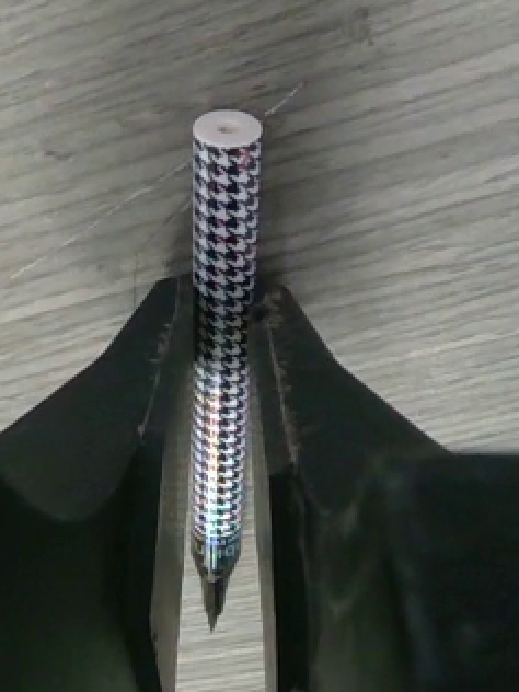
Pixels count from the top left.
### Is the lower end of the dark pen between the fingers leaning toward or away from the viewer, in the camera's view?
Away from the viewer

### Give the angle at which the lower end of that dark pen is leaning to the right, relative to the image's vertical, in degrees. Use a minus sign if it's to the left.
-2

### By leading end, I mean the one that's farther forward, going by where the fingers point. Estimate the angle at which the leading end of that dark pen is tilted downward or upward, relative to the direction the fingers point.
Upward by 73 degrees

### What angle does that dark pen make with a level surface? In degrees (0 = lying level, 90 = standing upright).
2 degrees

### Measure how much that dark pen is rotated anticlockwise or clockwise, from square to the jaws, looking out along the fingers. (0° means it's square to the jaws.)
Clockwise by 2 degrees

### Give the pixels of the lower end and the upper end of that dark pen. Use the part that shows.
(214,623) and (230,110)

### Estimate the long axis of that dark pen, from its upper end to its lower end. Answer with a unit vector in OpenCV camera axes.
[-0.05, 0.73, 0.68]

